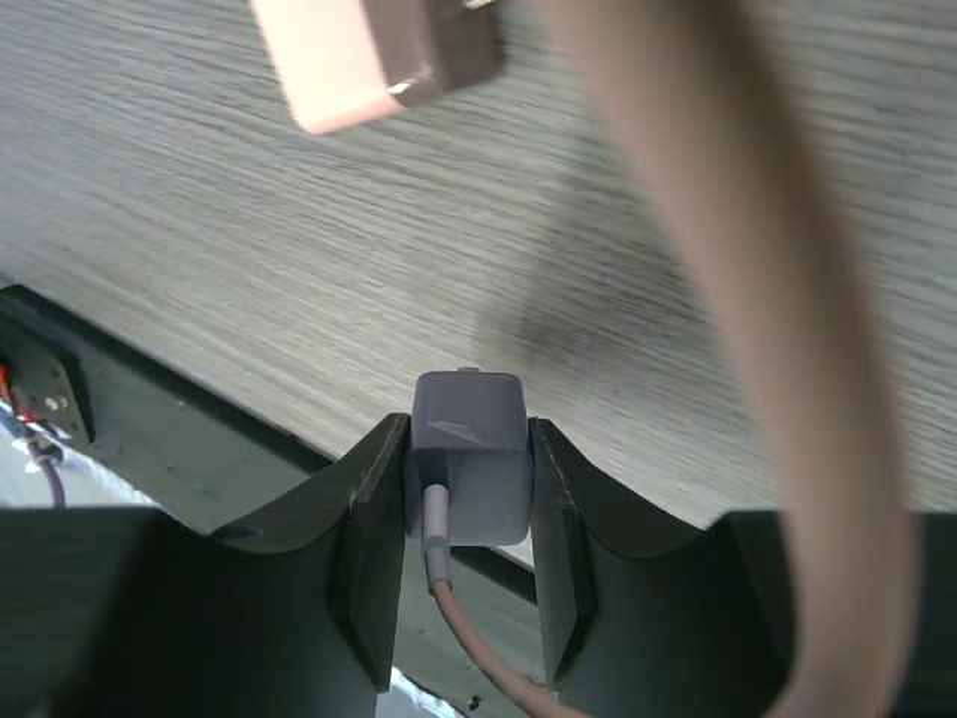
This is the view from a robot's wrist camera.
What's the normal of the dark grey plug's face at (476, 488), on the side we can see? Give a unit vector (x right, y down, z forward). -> x=0.03, y=0.41, z=-0.91
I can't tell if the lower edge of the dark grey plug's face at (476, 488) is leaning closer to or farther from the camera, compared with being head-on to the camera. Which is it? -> Farther
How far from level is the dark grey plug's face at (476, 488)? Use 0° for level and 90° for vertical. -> 32°
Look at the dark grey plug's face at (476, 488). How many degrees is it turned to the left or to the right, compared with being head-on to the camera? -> Right by 2°
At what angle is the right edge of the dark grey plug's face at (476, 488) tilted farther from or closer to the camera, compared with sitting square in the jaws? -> Farther by 2°
